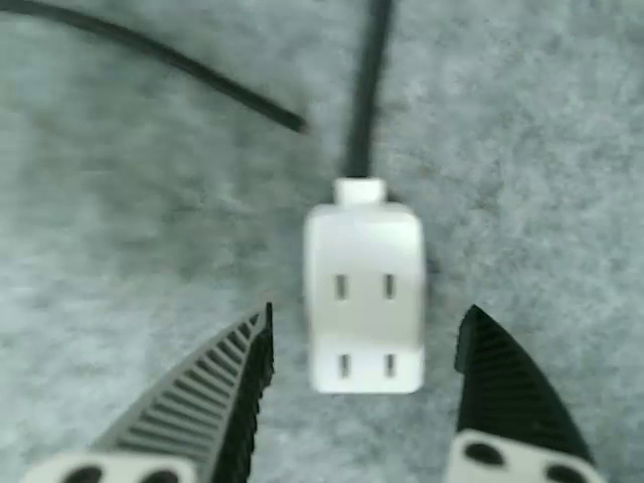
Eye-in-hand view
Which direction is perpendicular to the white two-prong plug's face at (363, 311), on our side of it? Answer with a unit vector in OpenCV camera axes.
(-0.06, 0.20, -0.98)

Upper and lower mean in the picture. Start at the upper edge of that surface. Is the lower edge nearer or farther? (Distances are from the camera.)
Farther.

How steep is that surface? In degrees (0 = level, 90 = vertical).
7 deg.

